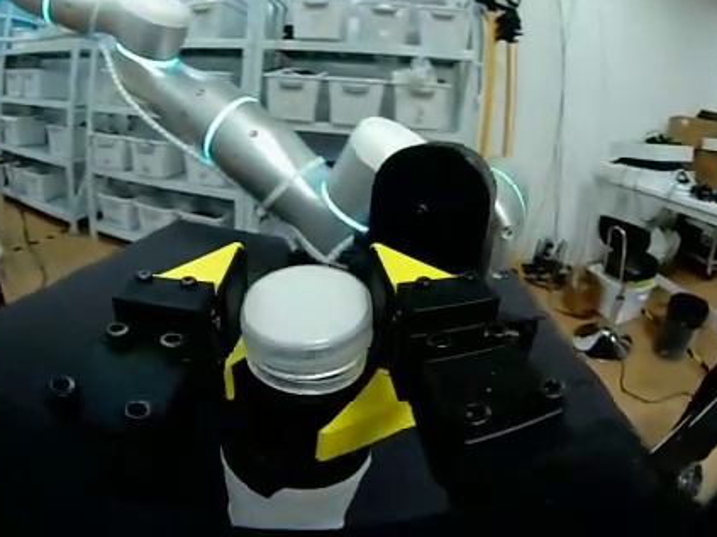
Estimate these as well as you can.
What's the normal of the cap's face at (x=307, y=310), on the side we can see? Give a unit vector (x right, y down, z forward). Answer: (0.05, -0.73, -0.69)
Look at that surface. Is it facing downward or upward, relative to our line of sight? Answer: Up.
